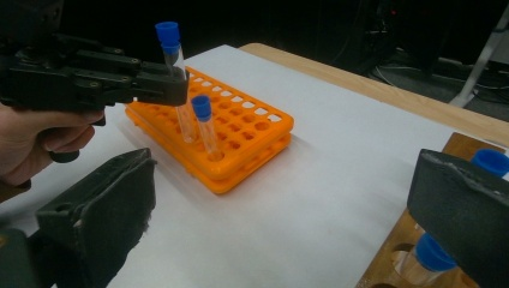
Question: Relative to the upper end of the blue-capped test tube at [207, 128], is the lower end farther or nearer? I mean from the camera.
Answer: farther

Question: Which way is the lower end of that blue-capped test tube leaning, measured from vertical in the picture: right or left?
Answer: right

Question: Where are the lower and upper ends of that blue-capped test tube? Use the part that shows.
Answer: [215, 161] and [198, 95]

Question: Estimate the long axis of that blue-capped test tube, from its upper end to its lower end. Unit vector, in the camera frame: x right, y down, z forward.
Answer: x=0.06, y=0.69, z=0.73

